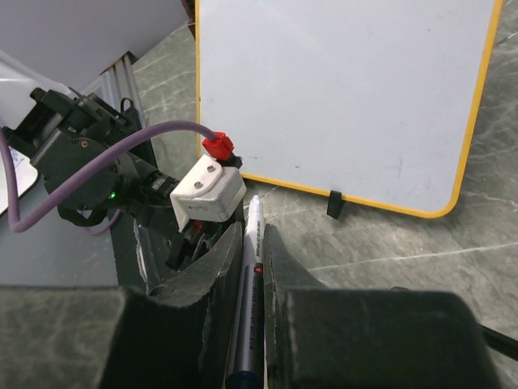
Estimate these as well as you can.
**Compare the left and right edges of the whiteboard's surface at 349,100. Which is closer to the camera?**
right

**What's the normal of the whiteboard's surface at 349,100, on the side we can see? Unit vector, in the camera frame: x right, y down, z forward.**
x=-0.59, y=0.21, z=-0.78

